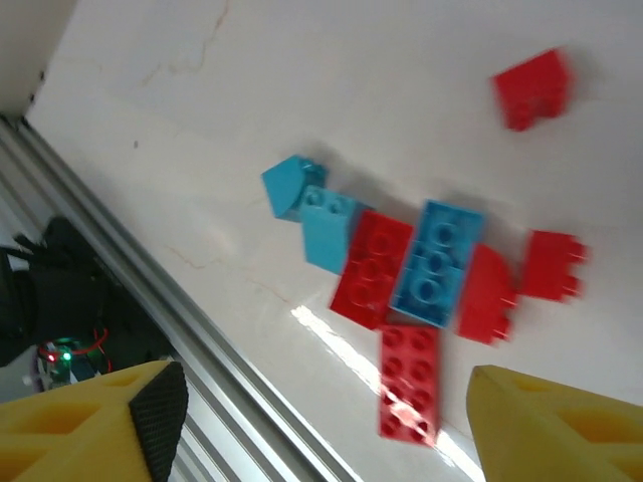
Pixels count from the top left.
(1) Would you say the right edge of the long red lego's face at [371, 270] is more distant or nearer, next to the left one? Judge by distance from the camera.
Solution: Nearer.
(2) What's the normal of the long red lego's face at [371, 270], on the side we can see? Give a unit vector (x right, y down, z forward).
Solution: (-0.40, -0.06, -0.91)
